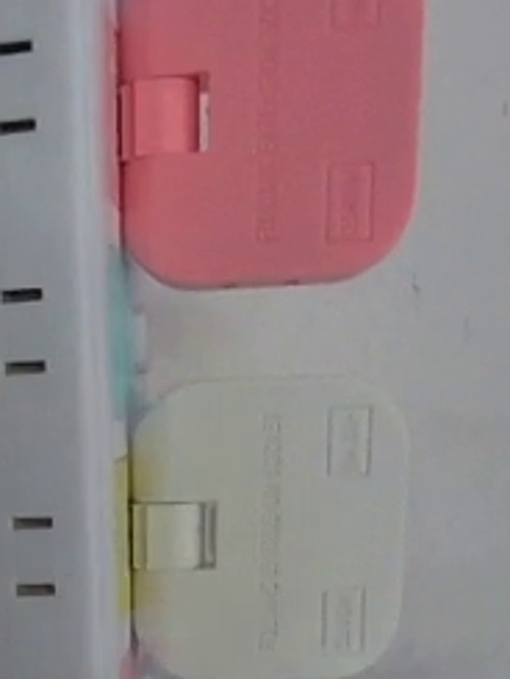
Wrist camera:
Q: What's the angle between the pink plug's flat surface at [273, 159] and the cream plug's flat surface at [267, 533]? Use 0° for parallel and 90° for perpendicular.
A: 5°
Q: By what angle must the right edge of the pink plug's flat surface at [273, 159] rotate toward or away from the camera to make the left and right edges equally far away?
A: turn it 11° toward the camera
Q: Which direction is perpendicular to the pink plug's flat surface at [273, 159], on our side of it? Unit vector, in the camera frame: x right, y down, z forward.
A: [0.18, -0.01, -0.98]
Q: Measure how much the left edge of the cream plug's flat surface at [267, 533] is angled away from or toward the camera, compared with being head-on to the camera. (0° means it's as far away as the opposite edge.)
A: 8° toward
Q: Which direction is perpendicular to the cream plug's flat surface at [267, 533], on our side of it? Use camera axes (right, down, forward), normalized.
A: [0.12, -0.07, -0.99]
